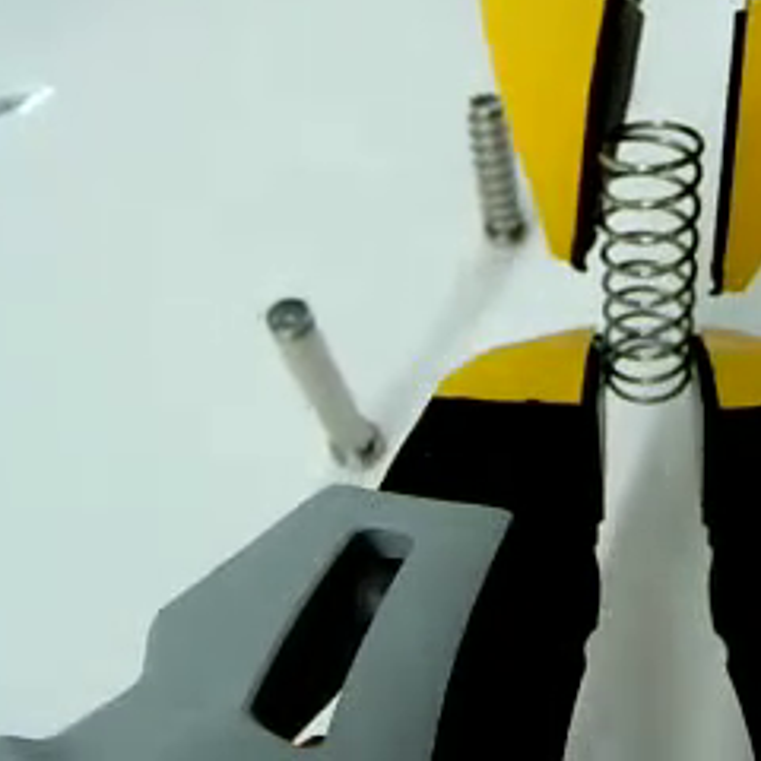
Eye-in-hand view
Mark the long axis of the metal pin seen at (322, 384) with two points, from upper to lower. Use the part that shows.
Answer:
(281, 301) and (368, 465)
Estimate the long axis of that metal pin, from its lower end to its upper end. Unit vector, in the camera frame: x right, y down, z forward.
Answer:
[-0.24, -0.60, -0.77]
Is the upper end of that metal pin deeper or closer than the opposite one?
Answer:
closer
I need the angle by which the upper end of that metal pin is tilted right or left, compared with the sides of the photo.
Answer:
left by 28 degrees
